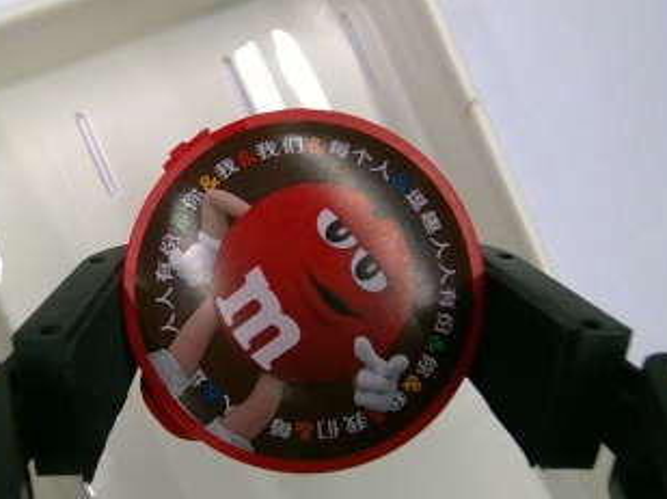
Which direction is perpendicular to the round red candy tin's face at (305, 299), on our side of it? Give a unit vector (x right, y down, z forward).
(0.17, 0.01, -0.99)
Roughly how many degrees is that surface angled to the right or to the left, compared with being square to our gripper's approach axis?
0°
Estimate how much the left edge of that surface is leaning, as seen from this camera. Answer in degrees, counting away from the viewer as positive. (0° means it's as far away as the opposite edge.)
-6
